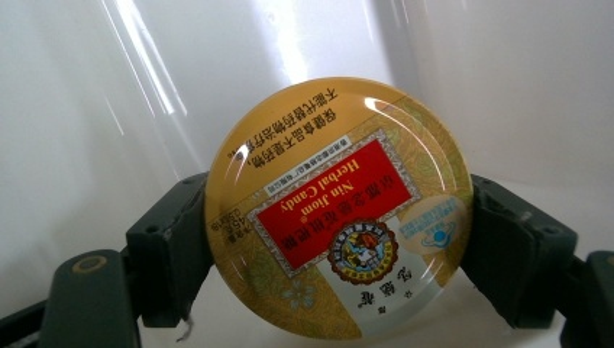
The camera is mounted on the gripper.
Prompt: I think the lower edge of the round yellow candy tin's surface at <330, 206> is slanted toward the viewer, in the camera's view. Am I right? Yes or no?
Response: No

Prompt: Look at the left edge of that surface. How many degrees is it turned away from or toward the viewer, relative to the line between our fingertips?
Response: 2 degrees toward the viewer

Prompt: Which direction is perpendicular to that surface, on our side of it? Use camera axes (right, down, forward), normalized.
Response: x=0.03, y=0.19, z=-0.98

